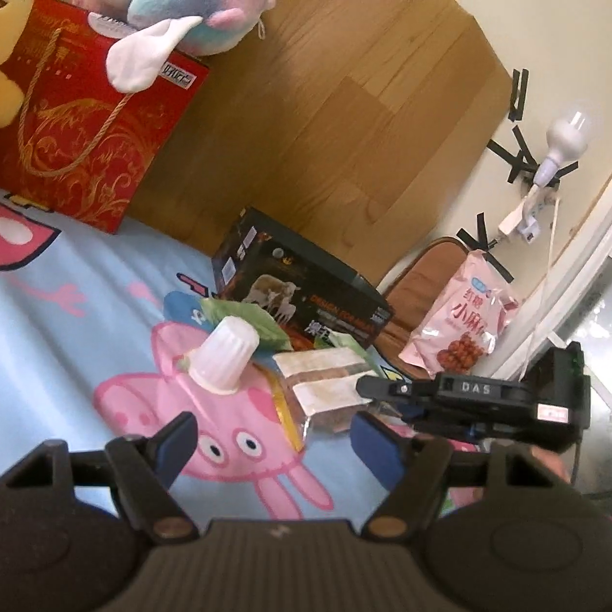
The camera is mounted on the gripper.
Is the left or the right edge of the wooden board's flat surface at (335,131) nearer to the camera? The left edge
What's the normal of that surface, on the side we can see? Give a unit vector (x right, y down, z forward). [0.26, 0.52, -0.81]
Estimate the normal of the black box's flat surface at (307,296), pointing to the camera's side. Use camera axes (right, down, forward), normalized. [0.32, 0.48, -0.82]
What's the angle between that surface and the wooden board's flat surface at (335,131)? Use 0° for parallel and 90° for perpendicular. 4°
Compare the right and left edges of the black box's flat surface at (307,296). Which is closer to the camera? The left edge
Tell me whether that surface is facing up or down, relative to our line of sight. Down
